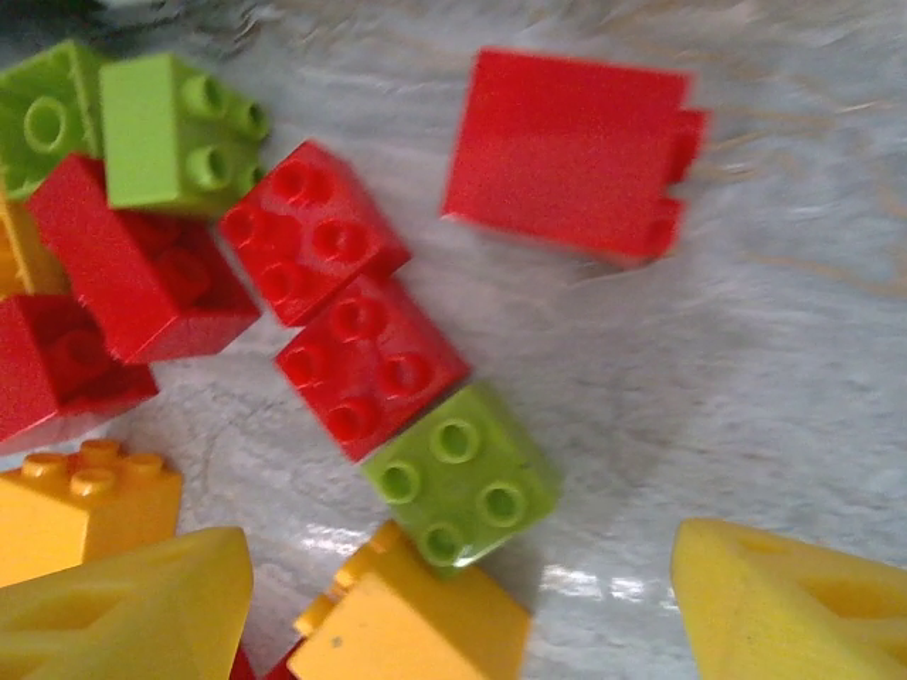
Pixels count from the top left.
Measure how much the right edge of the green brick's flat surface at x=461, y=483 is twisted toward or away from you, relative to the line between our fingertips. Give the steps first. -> Normal (right, down, forward): (-0.29, 0.00, -0.96)
Line between the fingertips: (1.00, -0.02, -0.01)
Result: Toward by 16°
